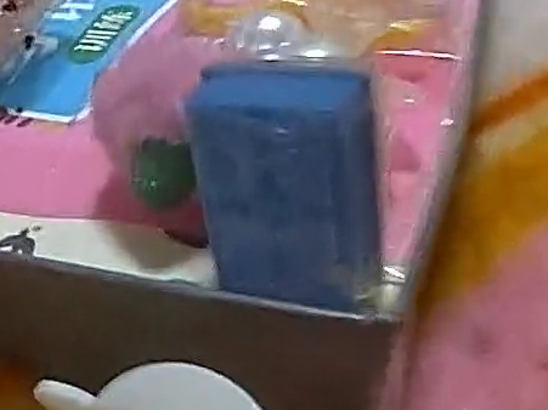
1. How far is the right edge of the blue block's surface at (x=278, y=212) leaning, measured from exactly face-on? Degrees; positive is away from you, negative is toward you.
-27
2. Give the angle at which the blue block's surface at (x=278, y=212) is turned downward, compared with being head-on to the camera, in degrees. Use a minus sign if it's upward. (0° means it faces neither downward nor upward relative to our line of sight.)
31
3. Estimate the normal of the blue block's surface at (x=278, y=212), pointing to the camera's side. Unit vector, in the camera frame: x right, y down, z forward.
x=-0.40, y=0.46, z=-0.79
